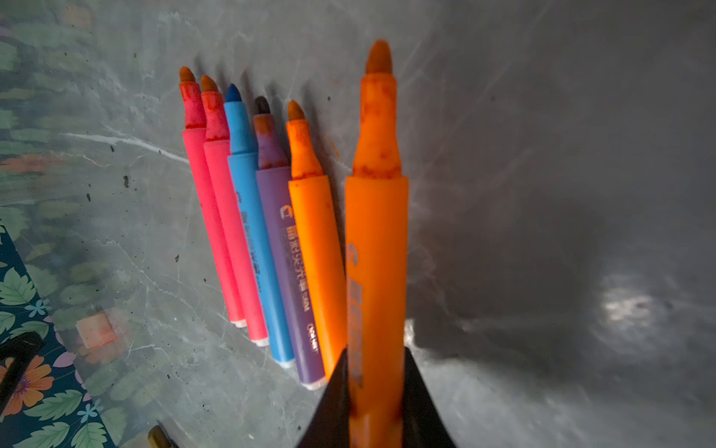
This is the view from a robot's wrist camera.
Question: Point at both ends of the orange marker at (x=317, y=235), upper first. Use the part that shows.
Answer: (x=296, y=101) and (x=340, y=375)

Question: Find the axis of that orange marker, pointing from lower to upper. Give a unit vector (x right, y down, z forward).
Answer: (-0.14, -0.97, -0.18)

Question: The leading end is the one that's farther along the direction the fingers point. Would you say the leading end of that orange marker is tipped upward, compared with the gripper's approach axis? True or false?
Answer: true

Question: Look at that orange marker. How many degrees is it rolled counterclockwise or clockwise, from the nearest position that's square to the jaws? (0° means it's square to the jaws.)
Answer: 8° CCW

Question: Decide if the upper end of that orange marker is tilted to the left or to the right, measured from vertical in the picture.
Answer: left

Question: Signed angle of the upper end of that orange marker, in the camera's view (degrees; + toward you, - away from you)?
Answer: 14

